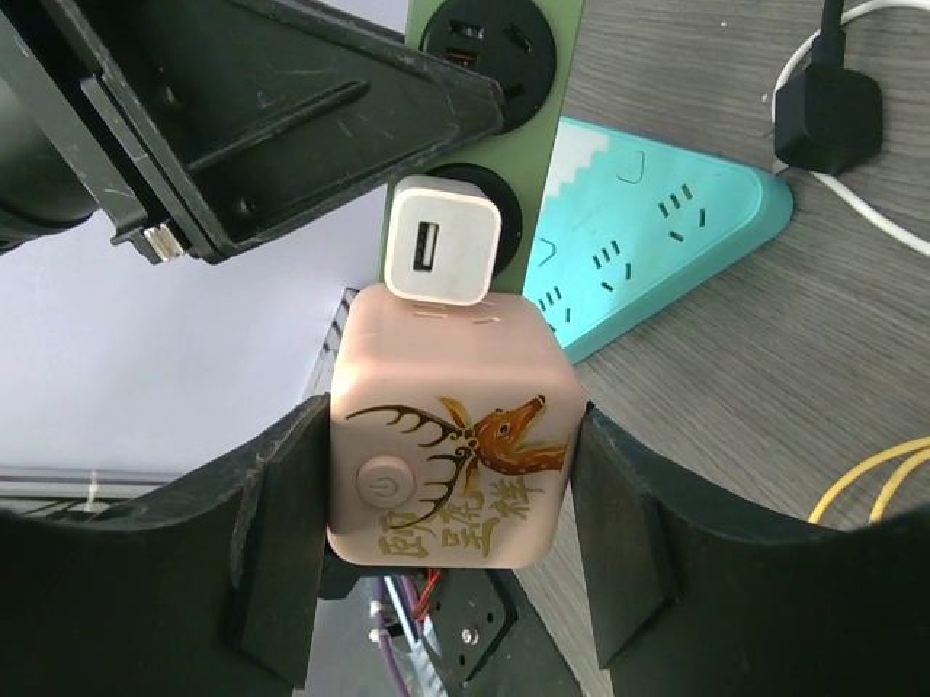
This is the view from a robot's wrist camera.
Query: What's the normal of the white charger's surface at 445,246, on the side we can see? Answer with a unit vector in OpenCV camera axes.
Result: x=0.02, y=0.38, z=-0.93
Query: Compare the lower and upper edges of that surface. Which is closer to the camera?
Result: the upper edge
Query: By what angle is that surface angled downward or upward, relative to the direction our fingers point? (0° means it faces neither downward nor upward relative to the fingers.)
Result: upward by 28 degrees
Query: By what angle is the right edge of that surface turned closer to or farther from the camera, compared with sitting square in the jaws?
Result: farther from the camera by 1 degree
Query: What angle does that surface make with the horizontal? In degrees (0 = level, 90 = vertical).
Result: 64 degrees
